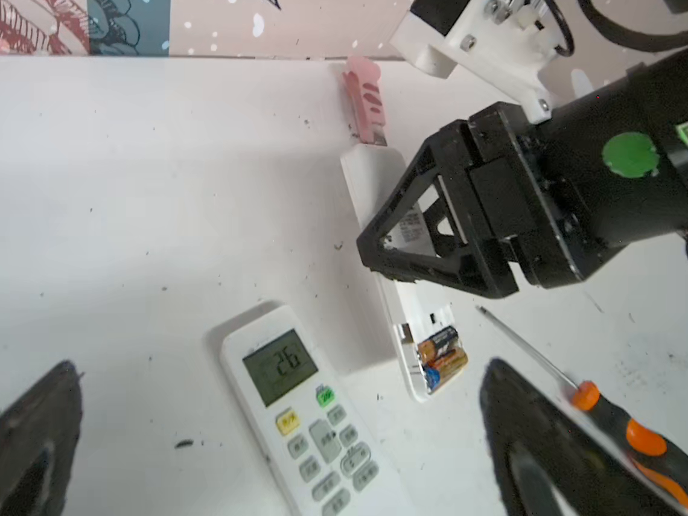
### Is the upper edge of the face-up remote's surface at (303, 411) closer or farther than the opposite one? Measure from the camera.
farther

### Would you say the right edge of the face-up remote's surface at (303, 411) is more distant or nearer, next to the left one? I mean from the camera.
more distant

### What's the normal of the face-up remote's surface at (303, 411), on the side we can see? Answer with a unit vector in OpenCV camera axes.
[0.37, -0.58, -0.73]

